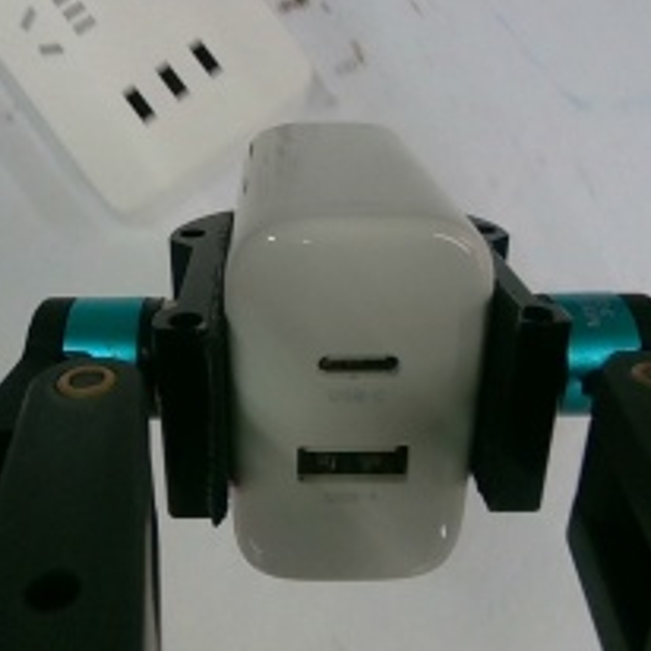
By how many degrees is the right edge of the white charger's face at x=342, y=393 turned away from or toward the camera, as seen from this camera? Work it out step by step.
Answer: Normal (right, down, forward): (0.07, 0.40, -0.91)
Result: Away by 6 degrees
